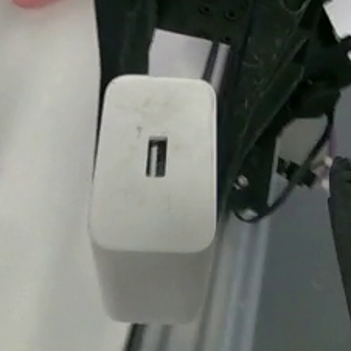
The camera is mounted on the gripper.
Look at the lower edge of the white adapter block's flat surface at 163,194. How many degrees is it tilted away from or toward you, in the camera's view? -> toward by 28°
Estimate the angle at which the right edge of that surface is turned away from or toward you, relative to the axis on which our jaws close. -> away by 2°
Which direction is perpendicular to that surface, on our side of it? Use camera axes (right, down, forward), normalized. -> [0.02, -0.50, -0.87]
